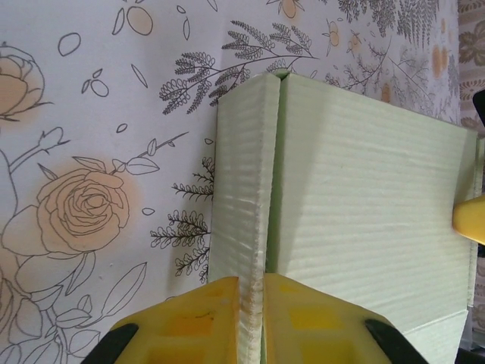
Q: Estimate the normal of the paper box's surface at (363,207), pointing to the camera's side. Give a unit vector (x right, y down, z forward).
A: x=0.50, y=0.07, z=-0.87
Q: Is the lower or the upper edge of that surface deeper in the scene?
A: The lower edge.
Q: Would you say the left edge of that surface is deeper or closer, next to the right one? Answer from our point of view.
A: Closer.
